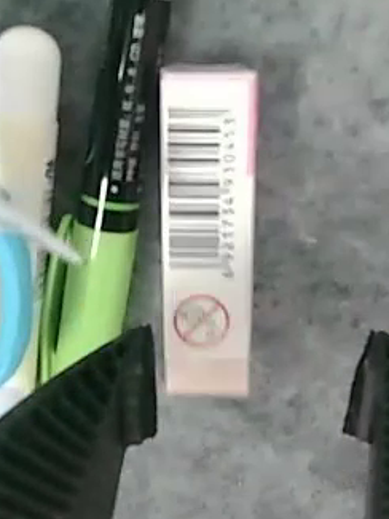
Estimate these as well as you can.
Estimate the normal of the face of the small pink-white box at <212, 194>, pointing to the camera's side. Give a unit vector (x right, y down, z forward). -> x=0.06, y=0.34, z=-0.94
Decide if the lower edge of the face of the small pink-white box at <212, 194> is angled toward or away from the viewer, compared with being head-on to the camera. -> Away from the viewer
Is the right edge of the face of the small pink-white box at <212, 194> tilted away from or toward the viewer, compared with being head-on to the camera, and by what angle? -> 5 degrees away from the viewer
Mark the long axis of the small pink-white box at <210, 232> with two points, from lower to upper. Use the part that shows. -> <209, 396> and <210, 66>
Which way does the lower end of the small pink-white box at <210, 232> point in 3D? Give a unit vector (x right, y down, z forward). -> x=0.00, y=0.95, z=0.33
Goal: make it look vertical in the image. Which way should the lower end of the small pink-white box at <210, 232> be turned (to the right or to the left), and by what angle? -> 0 degrees
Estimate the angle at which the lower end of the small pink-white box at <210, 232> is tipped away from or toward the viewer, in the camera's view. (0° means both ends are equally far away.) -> 18 degrees away from the viewer
